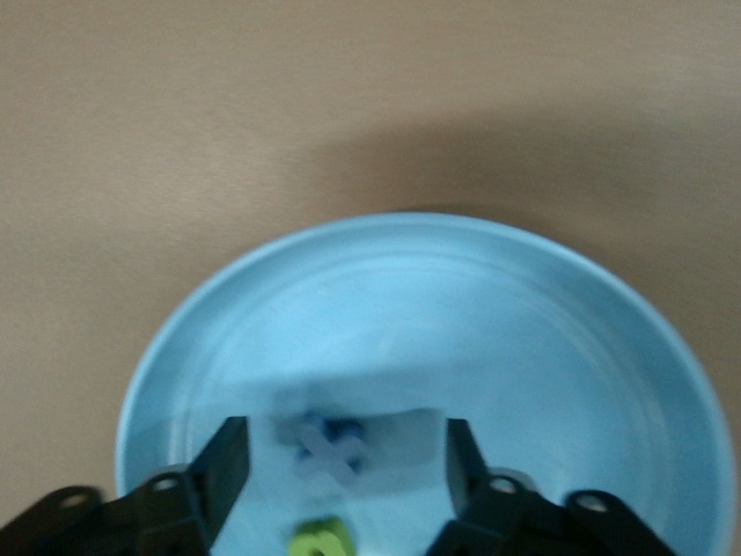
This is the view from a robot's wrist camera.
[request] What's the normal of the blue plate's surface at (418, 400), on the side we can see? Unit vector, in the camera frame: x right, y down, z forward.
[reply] (-0.08, 0.23, -0.97)
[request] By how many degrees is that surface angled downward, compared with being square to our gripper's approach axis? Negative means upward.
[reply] 9
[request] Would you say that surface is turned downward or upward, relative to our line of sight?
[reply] down
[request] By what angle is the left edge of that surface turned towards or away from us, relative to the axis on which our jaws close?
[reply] 4 deg away
